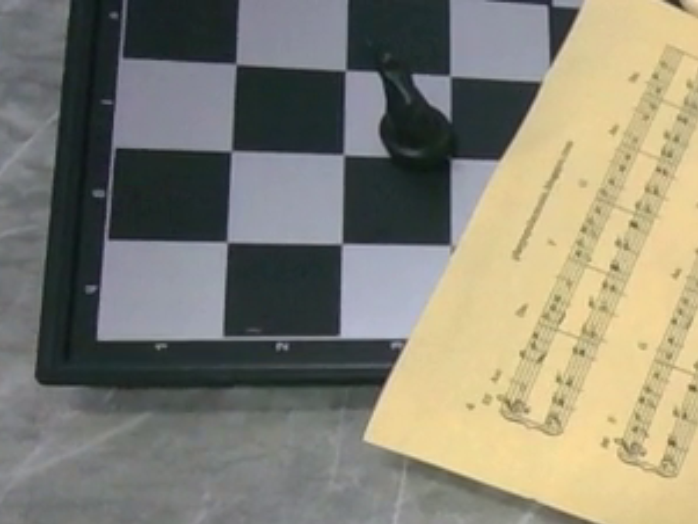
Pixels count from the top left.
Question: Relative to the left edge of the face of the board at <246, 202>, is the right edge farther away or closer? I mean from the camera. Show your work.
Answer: Normal (right, down, forward): (-0.23, -0.50, -0.84)
Result: Closer.

